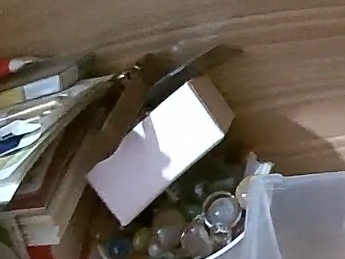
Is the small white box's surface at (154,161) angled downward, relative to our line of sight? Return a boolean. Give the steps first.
Normal (right, down, forward): [-0.17, 0.19, -0.97]
Result: true
